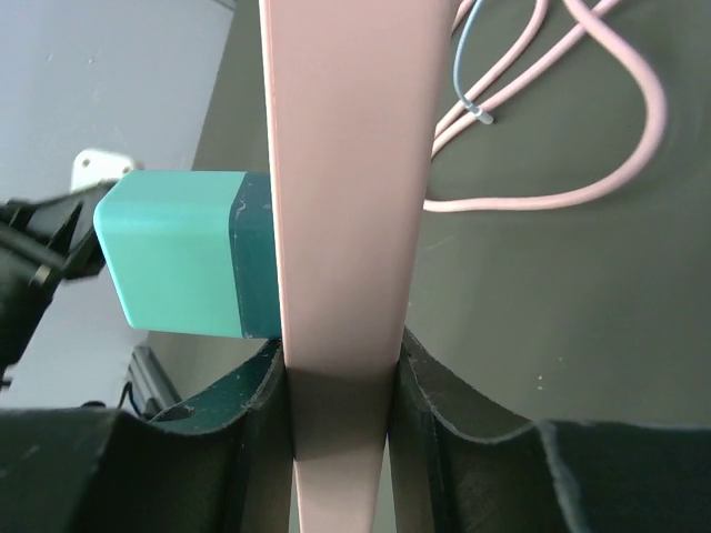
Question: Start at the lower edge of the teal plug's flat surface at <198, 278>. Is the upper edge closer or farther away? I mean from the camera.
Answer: closer

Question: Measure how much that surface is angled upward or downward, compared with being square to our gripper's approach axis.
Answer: 20° up

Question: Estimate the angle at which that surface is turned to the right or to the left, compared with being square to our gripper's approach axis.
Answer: 5° left

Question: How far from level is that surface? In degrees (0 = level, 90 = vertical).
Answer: 61°

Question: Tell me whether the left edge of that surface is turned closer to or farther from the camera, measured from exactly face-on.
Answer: farther

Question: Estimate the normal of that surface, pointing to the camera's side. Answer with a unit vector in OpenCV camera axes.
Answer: (-0.08, 0.50, -0.86)

